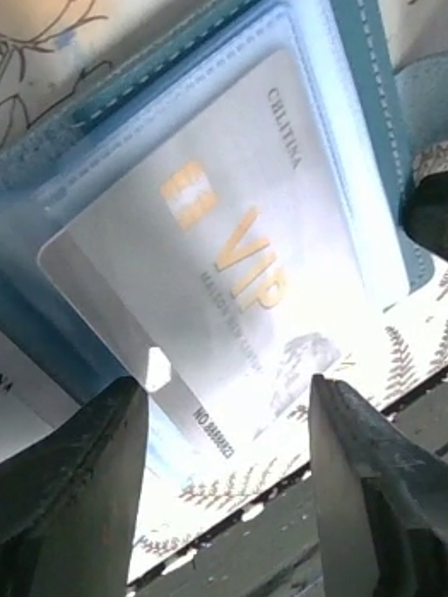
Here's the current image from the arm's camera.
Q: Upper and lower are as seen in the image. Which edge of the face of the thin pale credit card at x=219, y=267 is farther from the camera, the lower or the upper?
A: Lower
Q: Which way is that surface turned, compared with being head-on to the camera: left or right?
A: Right
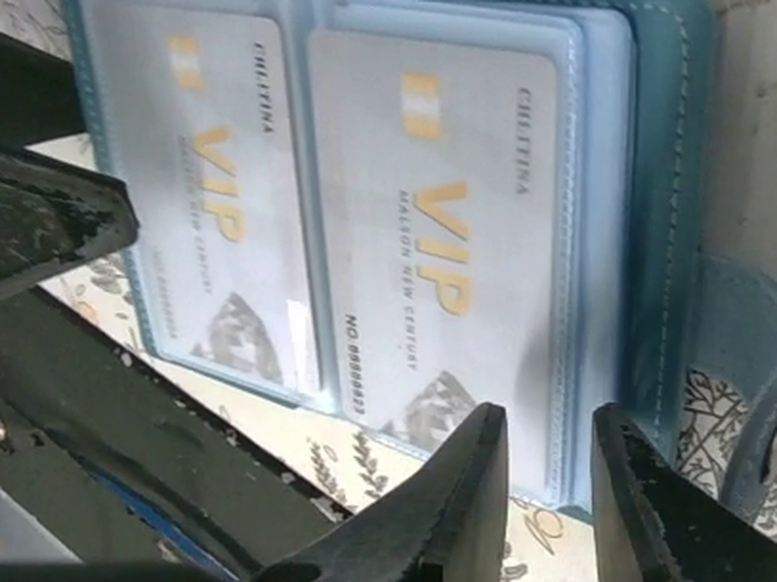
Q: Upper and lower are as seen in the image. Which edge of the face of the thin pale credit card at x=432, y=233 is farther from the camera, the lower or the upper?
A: Lower
